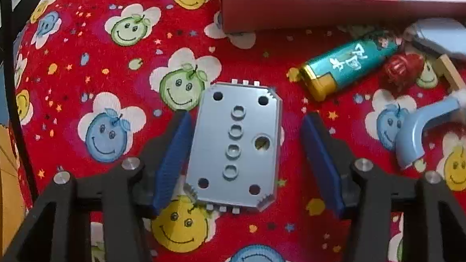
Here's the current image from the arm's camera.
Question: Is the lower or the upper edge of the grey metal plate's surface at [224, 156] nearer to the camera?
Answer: Lower.

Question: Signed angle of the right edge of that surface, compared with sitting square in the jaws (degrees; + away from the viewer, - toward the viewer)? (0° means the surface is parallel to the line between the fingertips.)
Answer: -1

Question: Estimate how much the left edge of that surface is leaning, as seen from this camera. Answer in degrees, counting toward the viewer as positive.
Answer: -5

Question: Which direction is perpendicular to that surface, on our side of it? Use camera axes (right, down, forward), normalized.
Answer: (-0.05, -0.26, -0.96)

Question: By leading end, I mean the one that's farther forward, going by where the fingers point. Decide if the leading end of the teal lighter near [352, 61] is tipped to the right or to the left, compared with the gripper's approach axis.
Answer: Right.

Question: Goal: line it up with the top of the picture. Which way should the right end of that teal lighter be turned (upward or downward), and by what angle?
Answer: Turn it 28° down.

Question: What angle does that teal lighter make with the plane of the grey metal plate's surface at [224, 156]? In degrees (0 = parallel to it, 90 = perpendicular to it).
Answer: 0°.

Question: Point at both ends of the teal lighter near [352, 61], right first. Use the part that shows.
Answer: [399, 35] and [305, 85]

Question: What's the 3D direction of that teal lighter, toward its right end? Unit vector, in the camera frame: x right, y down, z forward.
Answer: (0.91, -0.41, 0.07)

